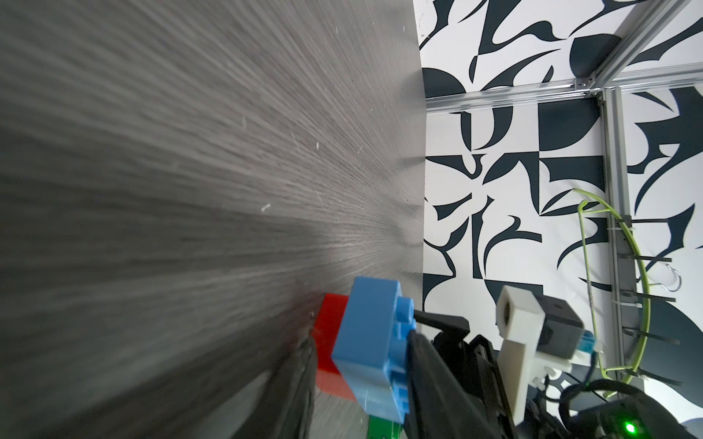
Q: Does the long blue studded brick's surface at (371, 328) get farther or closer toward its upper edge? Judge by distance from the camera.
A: Farther
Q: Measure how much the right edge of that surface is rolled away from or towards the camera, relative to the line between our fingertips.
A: 7° towards the camera
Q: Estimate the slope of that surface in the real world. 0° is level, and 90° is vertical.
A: 84°
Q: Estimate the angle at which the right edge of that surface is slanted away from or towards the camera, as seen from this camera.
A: 5° towards the camera
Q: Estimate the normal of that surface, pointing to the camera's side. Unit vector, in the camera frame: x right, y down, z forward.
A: (-0.15, -0.64, -0.75)
